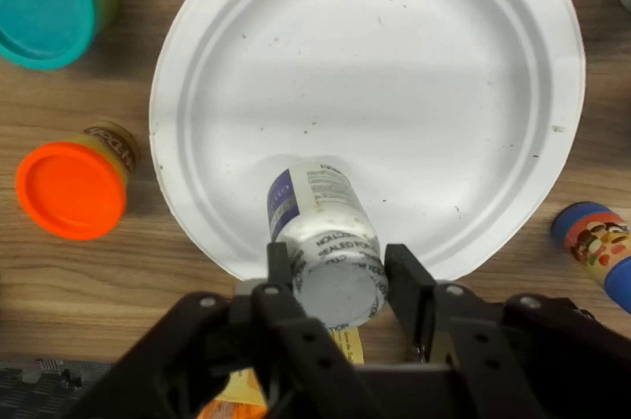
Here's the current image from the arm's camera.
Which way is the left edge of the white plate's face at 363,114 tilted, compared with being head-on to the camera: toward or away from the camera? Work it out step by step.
Normal (right, down, forward): x=0.07, y=0.51, z=-0.86
Result: toward
